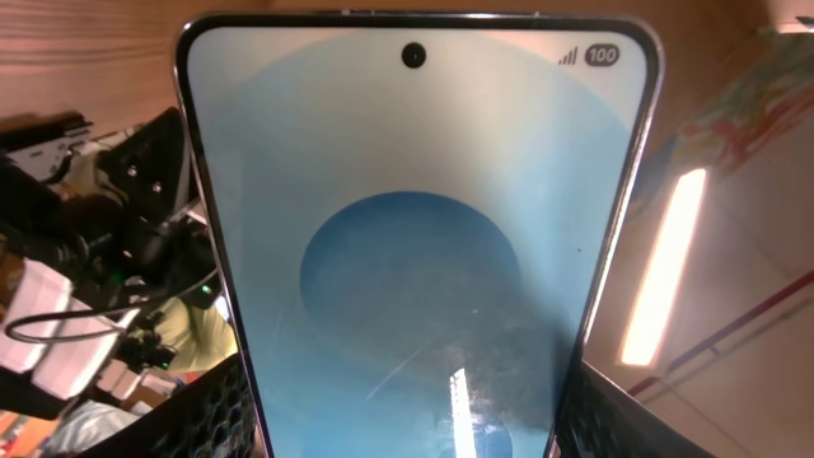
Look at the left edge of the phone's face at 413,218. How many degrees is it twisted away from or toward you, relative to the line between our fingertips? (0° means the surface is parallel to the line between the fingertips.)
away from me by 2°
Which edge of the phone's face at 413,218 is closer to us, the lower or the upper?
the upper edge
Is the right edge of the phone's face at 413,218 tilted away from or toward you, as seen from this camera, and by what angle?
toward me by 1°
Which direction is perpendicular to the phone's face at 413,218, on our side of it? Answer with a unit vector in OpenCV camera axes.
x=-0.04, y=0.41, z=-0.91
